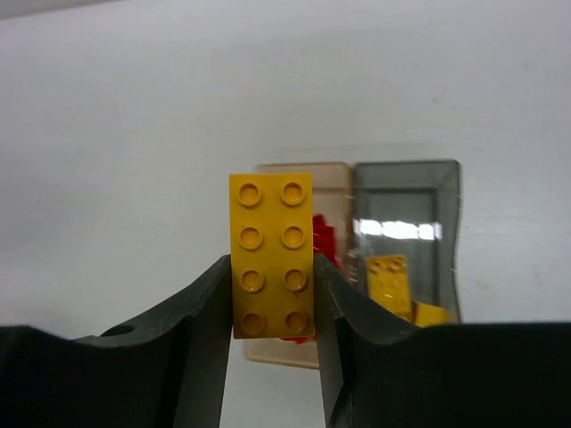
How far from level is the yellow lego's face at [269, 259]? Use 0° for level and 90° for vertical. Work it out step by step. Normal (right, down, forward): x=0.07, y=0.05, z=-1.00
Up: x=-0.26, y=-0.15, z=-0.95
Result: 23 degrees.
